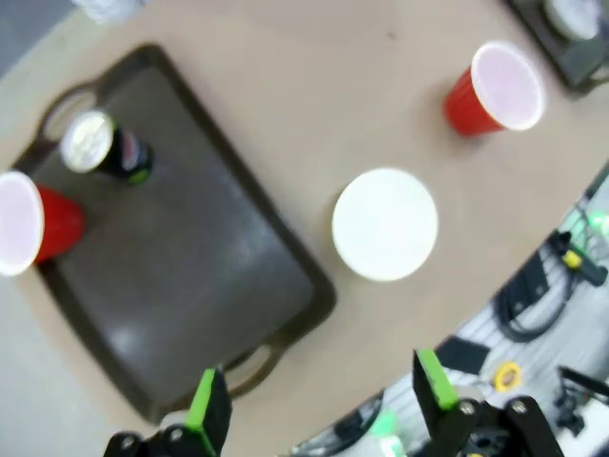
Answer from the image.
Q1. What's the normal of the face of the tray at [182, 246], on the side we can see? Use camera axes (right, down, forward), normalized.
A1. (0.11, 0.01, -0.99)

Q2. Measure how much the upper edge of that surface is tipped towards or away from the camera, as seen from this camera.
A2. 3° towards

